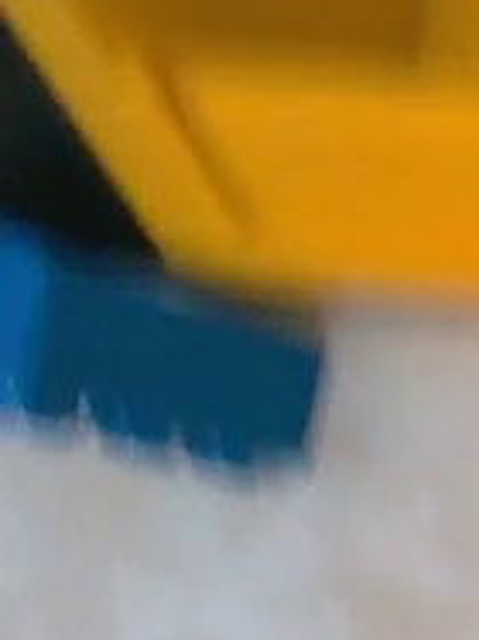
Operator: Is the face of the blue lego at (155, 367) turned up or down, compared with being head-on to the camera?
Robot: down
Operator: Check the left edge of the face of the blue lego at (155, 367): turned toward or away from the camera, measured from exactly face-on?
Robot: toward the camera
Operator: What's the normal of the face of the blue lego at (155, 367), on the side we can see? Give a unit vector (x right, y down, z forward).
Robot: x=0.68, y=0.19, z=-0.71
